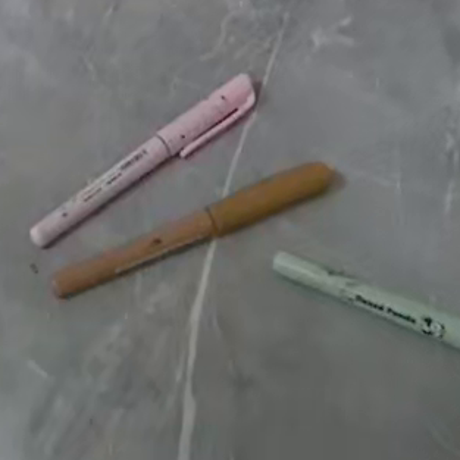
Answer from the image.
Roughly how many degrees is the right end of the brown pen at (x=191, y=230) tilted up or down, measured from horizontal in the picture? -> 23° up
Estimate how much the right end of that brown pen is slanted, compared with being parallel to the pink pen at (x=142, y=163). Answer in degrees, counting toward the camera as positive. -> 8
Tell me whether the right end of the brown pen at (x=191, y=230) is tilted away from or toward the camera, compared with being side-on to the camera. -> away
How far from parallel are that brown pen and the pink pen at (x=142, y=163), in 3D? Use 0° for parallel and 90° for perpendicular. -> 14°
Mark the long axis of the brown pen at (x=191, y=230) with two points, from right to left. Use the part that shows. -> (x=335, y=169) and (x=53, y=288)
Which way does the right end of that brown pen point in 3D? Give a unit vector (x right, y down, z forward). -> (0.90, -0.39, 0.19)
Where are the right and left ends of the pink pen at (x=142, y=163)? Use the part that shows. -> (x=256, y=85) and (x=31, y=239)
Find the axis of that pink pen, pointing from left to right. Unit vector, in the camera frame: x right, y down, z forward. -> (0.77, -0.54, 0.33)
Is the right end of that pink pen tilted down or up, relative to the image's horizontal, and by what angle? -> 34° up
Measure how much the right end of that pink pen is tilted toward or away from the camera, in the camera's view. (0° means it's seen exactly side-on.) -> 17° away
